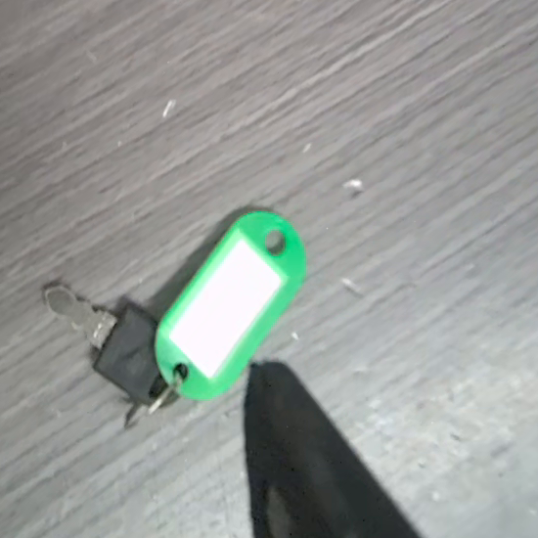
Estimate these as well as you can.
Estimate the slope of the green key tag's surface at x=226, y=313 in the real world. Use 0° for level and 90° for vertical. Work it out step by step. Normal (right, down, forward): (0.33, 0.10, -0.94)
Up: (0.29, 0.14, -0.95)
Result: 3 degrees
